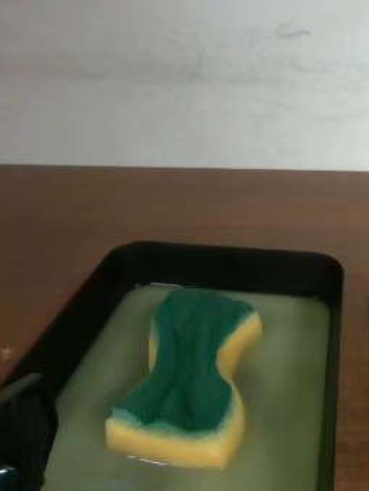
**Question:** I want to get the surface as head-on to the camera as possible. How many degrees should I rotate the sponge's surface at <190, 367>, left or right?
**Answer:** turn it right by 8°

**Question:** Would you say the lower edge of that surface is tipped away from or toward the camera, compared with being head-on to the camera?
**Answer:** toward

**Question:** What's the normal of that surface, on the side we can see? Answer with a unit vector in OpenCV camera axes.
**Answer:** [-0.09, -0.83, -0.55]

